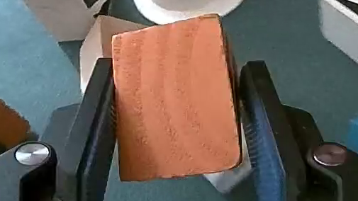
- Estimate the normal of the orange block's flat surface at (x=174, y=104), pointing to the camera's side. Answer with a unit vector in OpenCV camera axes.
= [-0.21, -0.28, -0.94]
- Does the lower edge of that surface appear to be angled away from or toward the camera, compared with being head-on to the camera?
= toward
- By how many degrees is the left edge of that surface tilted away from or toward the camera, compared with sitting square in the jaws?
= away by 13 degrees
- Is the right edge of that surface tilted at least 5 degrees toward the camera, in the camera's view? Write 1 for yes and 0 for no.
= 1
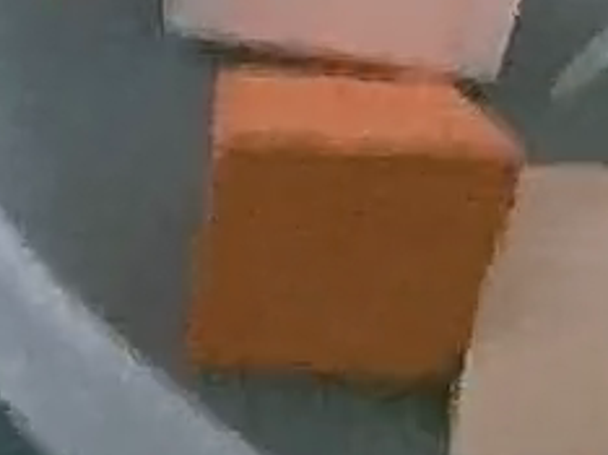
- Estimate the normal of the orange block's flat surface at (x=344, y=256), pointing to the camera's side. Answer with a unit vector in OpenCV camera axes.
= [0.00, 0.76, -0.65]
